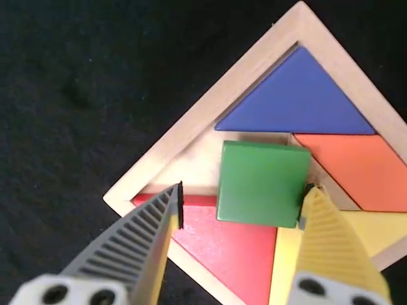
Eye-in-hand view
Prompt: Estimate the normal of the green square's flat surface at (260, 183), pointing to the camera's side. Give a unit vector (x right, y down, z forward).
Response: (-0.06, 0.31, -0.95)

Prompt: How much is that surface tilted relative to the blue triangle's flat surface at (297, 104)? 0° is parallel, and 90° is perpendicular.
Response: 2°.

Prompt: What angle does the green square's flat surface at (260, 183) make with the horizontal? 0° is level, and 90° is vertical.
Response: 0°.

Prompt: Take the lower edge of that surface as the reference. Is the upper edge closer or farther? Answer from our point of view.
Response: Closer.

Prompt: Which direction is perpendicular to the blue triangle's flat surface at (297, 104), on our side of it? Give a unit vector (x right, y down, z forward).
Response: (-0.09, 0.34, -0.94)

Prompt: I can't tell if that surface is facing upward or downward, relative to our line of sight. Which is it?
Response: Down.

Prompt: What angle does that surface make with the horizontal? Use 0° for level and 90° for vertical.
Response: 3°.

